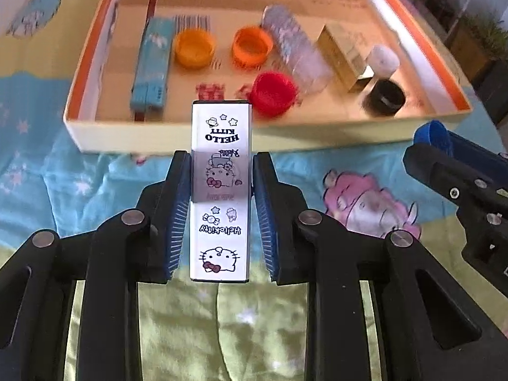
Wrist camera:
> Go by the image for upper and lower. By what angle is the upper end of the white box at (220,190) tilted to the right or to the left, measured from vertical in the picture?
0 degrees
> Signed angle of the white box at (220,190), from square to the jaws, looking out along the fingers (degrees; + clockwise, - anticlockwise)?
0
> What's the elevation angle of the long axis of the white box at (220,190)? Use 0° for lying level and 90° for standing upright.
23 degrees
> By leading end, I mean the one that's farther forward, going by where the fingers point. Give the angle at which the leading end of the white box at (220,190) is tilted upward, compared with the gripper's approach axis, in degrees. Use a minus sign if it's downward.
57
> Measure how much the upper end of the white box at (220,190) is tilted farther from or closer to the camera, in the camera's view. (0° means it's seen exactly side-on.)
closer to the camera by 3 degrees
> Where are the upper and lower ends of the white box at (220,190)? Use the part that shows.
(221,95) and (220,283)
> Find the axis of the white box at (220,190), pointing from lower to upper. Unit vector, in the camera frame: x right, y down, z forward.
[-0.01, -1.00, -0.04]
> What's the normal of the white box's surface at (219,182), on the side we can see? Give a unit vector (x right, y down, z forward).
[0.07, 0.04, -1.00]
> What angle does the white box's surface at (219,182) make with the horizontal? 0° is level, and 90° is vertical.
25 degrees
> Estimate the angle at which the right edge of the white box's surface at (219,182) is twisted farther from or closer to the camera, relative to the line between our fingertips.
closer to the camera by 2 degrees
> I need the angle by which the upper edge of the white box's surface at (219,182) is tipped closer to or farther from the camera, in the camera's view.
closer to the camera by 1 degree
